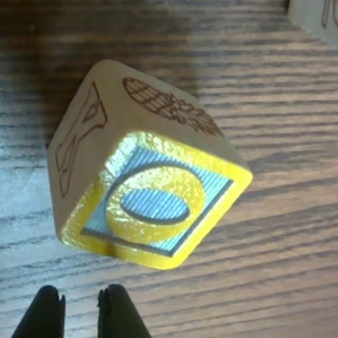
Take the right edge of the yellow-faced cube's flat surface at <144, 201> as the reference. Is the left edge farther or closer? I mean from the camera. closer
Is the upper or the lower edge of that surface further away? the lower edge
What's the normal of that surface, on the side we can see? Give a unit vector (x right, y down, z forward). x=0.23, y=0.56, z=-0.80
